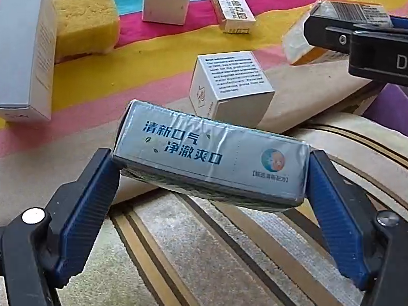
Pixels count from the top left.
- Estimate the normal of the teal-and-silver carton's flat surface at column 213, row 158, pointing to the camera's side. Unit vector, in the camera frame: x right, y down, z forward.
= [0.03, -0.21, -0.98]
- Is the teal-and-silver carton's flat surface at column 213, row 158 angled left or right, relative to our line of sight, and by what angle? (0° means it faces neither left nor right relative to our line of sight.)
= 3° right.
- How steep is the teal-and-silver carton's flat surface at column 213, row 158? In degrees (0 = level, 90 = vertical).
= 20°.
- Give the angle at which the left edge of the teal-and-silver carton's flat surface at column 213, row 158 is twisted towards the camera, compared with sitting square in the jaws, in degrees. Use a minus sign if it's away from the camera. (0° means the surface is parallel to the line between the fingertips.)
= 2
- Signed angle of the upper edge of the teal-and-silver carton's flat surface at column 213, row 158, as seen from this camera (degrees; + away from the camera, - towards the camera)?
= 11
